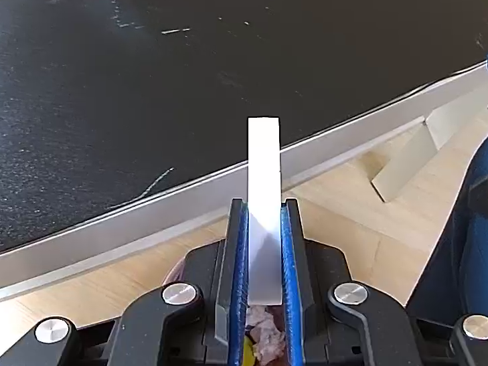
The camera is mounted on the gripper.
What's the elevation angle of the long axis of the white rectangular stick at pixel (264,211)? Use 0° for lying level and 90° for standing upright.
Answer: 15 deg
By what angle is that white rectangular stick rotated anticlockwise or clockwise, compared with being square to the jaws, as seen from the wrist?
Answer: 1 deg anticlockwise
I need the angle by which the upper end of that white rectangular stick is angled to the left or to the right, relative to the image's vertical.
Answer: 1 deg to the left
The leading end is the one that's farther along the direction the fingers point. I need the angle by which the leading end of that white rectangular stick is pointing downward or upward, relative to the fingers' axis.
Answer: 54 deg upward
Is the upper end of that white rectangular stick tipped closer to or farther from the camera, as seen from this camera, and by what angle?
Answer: 8 deg farther from the camera
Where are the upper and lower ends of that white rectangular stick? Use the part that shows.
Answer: (263,117) and (265,304)
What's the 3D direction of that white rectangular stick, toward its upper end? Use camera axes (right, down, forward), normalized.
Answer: [0.00, -0.98, 0.20]
